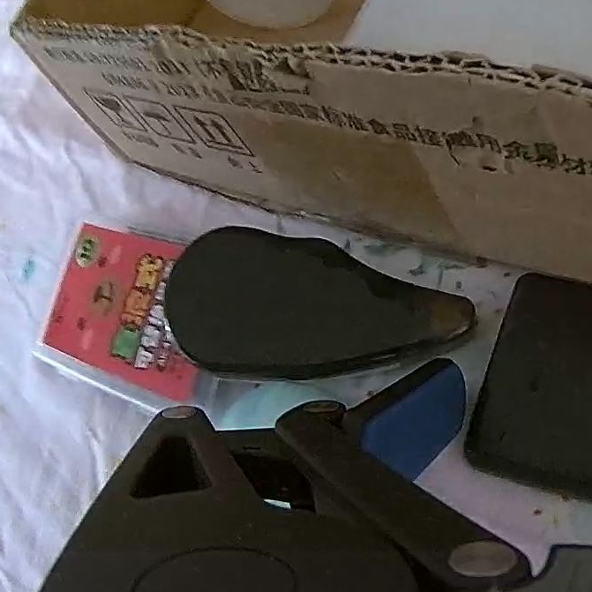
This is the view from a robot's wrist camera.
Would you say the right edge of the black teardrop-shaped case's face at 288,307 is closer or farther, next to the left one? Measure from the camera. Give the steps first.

Normal (right, down, forward): x=-0.29, y=-0.32, z=-0.90
Result: closer

